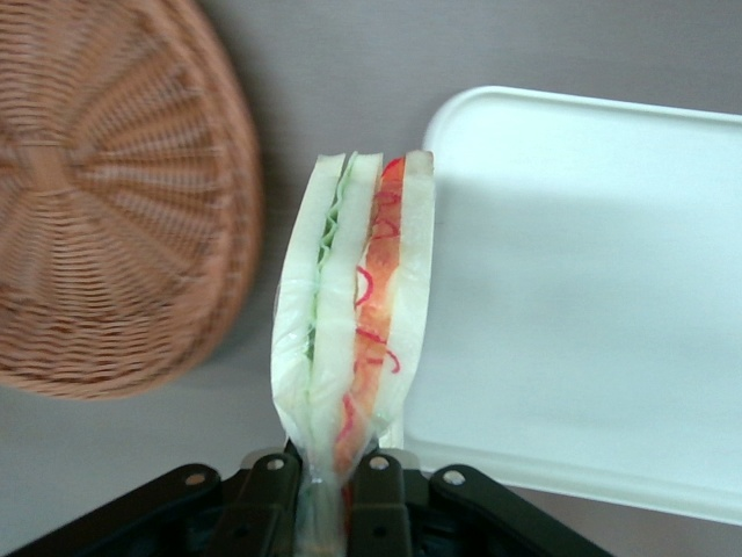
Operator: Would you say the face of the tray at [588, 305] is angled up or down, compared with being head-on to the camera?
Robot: Down.
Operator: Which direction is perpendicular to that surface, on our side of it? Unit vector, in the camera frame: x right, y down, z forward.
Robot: x=-0.12, y=0.35, z=-0.93
